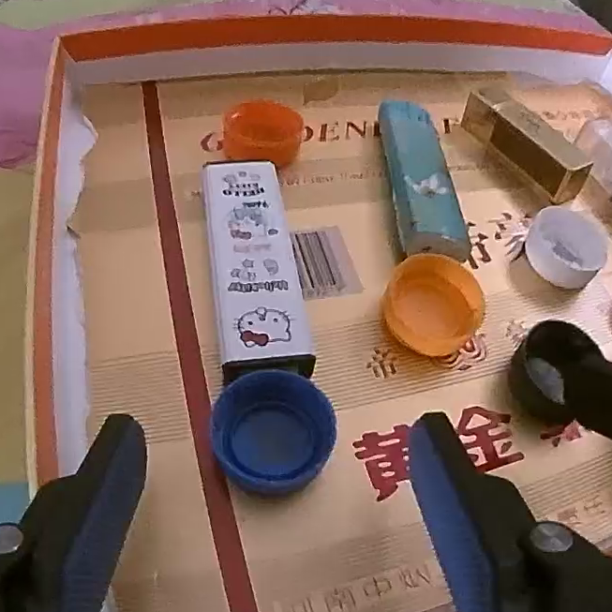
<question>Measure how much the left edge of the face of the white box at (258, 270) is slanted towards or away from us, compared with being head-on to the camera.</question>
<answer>5° towards</answer>
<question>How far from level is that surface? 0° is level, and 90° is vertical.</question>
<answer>2°</answer>
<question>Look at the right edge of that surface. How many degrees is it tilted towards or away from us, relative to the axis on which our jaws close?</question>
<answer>5° away</answer>
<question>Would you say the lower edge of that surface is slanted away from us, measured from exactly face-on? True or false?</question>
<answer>False</answer>
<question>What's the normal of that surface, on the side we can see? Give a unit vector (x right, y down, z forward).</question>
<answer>x=0.14, y=-0.57, z=-0.81</answer>
